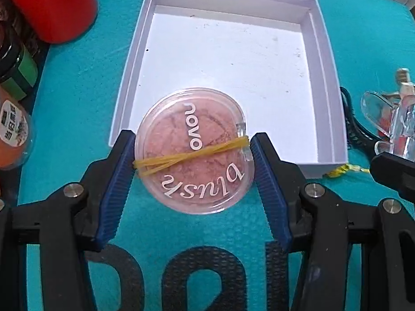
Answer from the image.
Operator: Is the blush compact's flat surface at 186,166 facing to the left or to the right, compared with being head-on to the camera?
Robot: right
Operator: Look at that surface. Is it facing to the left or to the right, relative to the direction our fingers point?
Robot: right
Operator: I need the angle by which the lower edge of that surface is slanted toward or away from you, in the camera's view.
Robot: 6 degrees toward
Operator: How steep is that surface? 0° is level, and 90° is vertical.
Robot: 8 degrees
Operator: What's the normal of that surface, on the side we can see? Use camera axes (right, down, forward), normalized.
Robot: (0.23, -0.14, -0.96)
